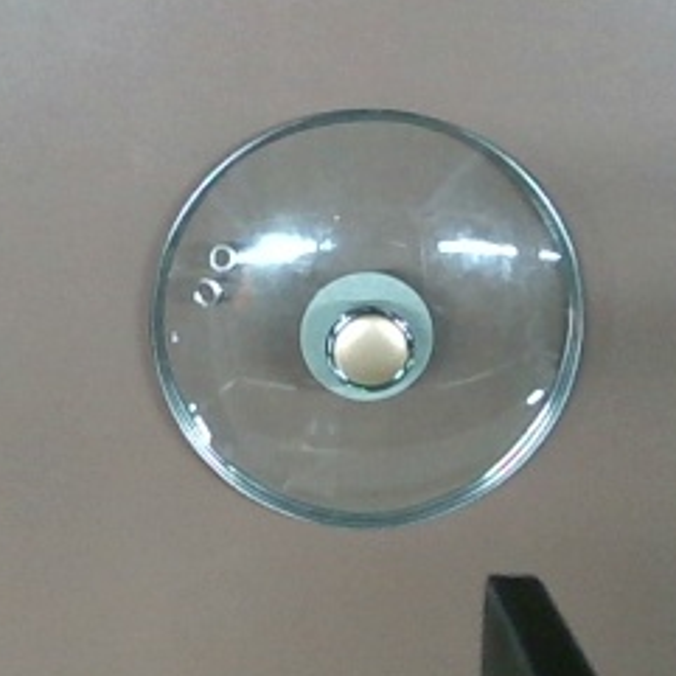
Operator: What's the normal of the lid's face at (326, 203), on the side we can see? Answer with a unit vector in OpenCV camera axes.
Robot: x=0.06, y=0.24, z=-0.97
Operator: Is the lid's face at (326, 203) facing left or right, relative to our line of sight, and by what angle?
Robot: right by 3 deg
